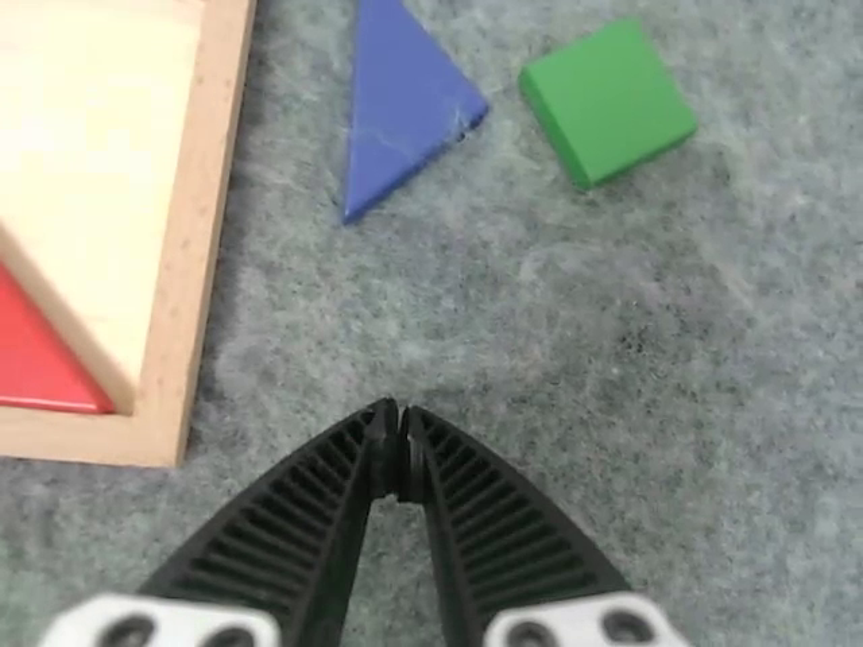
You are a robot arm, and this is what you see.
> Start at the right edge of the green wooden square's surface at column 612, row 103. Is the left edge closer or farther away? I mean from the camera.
Closer.
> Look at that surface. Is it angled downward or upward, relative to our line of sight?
Upward.
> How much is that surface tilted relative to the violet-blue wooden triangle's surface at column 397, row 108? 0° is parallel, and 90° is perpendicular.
2°.
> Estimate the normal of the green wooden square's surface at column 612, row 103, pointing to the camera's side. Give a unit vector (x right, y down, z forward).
x=0.16, y=-0.14, z=-0.98
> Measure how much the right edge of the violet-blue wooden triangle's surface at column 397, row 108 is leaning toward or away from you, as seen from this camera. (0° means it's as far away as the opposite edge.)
9° away from me.
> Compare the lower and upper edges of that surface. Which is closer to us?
The lower edge.
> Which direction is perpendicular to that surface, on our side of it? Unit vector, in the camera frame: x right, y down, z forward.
x=0.19, y=-0.13, z=-0.97
